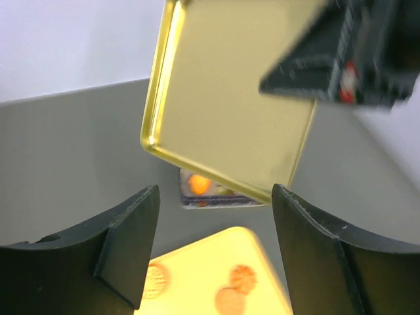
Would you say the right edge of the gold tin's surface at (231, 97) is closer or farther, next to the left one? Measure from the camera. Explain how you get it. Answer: Normal (right, down, forward): [-0.58, 0.08, -0.81]
Result: Closer
